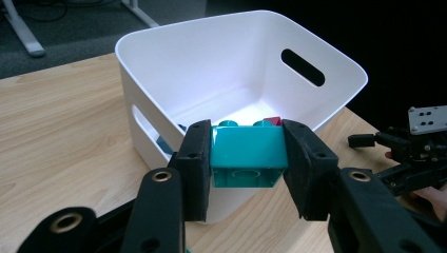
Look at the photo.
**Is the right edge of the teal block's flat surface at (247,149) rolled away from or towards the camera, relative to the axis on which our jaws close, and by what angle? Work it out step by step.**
Normal (right, down, forward): [-0.03, -0.47, -0.88]
Line between the fingertips: [1.00, 0.00, 0.00]
Result: 1 degree towards.

